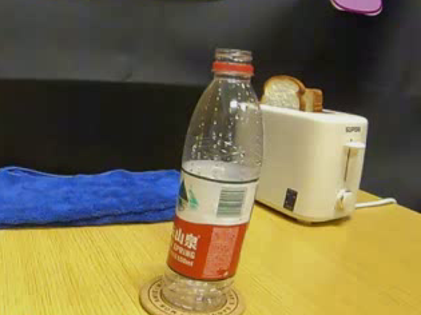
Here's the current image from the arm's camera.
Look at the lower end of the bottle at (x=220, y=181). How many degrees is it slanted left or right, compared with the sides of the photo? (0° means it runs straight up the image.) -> Left by 9 degrees.
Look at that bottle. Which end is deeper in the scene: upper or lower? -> The lower end.
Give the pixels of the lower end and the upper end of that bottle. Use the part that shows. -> (x=191, y=311) and (x=231, y=49)
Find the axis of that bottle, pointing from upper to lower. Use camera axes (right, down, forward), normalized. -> [-0.11, 0.99, 0.13]
